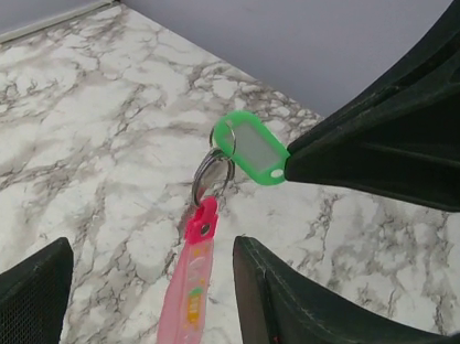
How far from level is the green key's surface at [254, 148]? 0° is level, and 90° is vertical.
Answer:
75 degrees
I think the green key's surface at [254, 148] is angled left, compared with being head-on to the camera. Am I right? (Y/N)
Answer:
N
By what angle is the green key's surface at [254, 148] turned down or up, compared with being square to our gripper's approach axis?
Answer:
up by 17 degrees
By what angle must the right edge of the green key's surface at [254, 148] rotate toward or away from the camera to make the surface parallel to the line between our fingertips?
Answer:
turn it toward the camera by 6 degrees
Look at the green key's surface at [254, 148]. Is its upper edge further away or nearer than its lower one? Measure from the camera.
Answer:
nearer
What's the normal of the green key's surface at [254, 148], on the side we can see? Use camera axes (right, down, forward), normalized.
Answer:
x=0.21, y=0.50, z=-0.84
